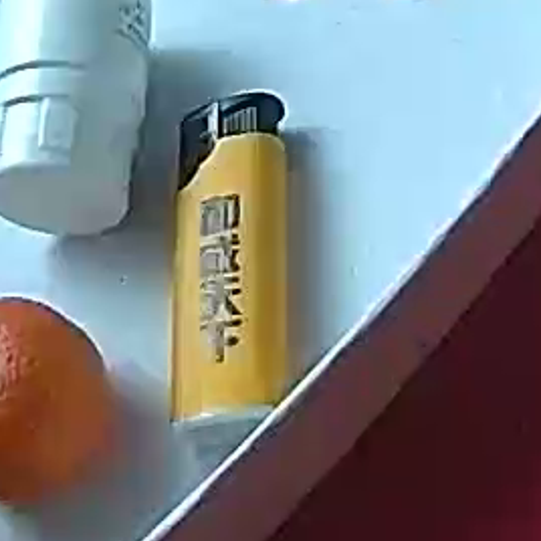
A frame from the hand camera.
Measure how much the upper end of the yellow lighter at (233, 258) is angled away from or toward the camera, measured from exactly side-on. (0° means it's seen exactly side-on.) 33 degrees away
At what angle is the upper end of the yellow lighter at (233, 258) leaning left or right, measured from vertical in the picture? 1 degree left
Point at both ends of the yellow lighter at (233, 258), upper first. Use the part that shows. (232, 93) and (237, 422)
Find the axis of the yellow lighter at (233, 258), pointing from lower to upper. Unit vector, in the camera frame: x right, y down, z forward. x=-0.02, y=-0.85, z=0.53
